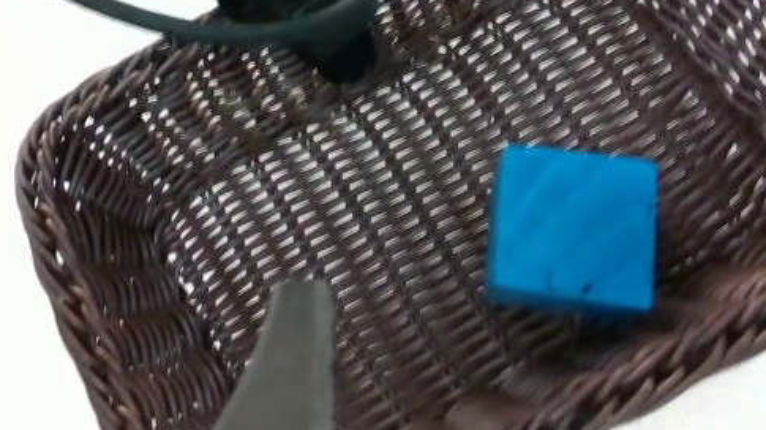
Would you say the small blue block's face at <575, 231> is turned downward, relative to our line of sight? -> No.
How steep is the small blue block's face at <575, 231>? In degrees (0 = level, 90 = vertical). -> 1°.
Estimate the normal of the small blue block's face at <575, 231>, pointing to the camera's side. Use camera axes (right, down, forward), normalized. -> x=0.02, y=-0.33, z=-0.94
